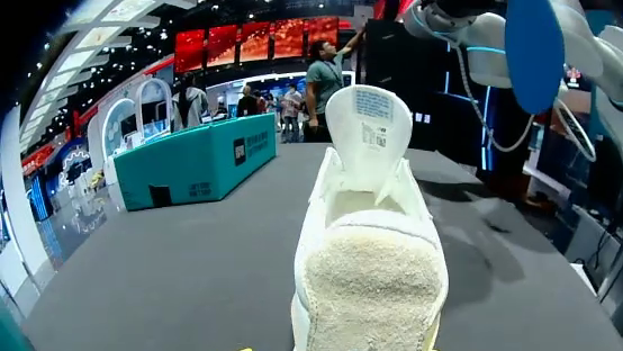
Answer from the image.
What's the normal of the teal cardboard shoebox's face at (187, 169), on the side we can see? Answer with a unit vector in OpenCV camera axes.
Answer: (-0.12, 0.30, -0.95)
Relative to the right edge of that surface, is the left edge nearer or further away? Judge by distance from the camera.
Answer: Further away
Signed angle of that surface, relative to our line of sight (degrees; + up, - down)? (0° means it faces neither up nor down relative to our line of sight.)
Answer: -20
